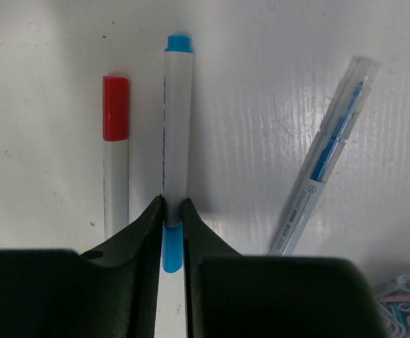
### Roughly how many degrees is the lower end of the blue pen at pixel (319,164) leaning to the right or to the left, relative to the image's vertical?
Left by 24°

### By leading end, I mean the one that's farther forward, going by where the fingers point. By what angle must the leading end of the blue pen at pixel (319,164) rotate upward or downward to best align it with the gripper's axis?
Turn it down by 61°

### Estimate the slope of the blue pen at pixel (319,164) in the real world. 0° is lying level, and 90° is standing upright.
0°

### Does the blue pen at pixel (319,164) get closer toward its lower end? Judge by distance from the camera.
No

